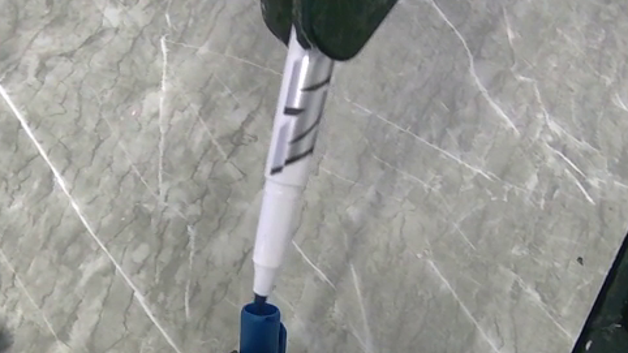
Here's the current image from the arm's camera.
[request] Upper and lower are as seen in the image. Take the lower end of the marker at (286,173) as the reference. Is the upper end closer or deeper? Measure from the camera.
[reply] closer
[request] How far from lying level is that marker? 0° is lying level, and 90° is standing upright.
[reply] 43°
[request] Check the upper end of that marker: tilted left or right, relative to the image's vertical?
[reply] right
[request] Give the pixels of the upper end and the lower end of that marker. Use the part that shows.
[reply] (317,34) and (259,297)
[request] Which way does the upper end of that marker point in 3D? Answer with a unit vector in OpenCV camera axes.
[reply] (0.23, -0.94, -0.26)
